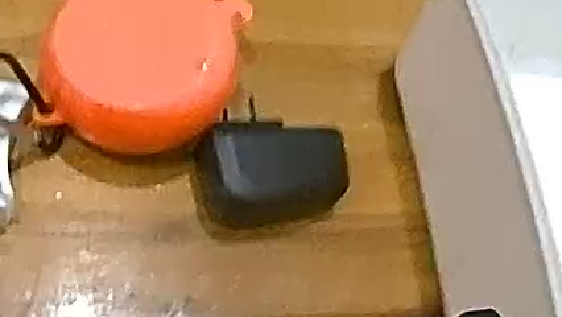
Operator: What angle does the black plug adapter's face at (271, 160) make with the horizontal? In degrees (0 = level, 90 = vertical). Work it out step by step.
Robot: Normal (right, down, forward): [0.33, -0.38, -0.87]
Up: [0.30, -0.47, -0.83]
Result: 6 degrees
